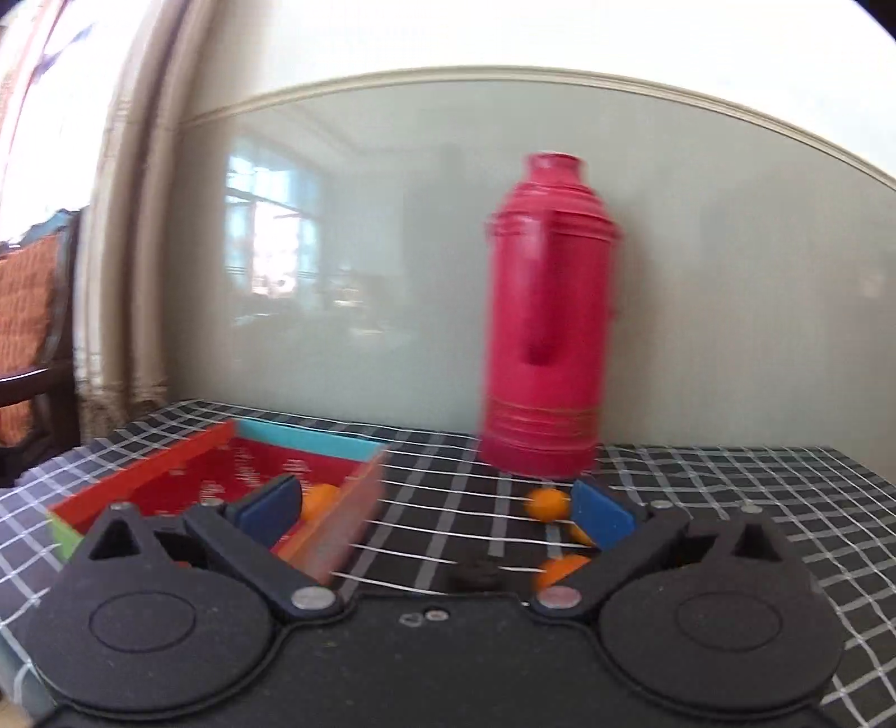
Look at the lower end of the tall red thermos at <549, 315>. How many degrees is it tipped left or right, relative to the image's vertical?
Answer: 3° left
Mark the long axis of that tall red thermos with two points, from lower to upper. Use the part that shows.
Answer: <534, 478> and <551, 152>
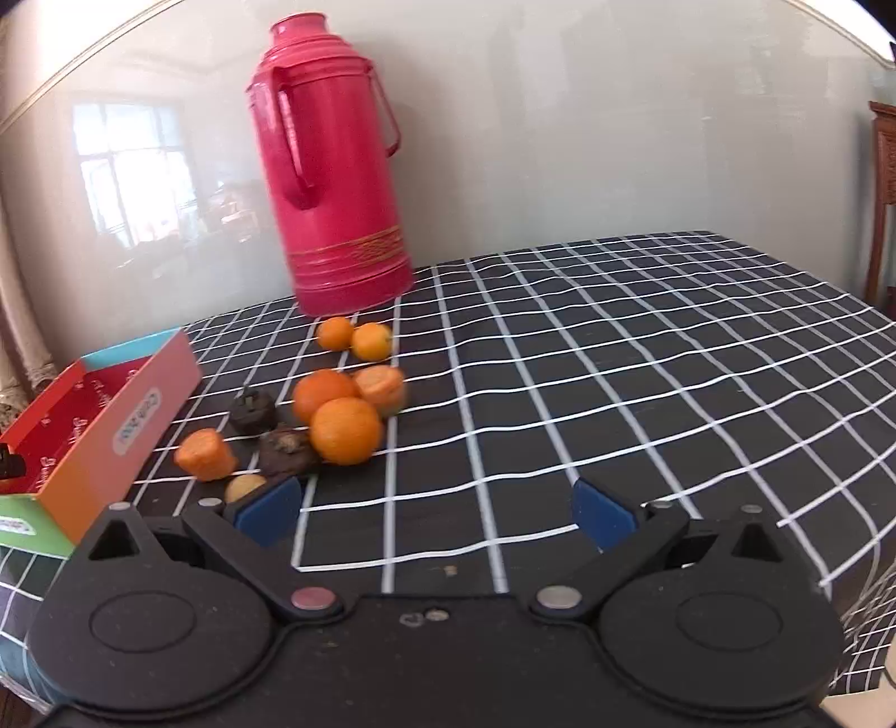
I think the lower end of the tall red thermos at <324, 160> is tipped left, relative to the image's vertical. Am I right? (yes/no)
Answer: no
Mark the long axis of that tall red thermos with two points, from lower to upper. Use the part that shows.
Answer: <355, 312> and <302, 12>
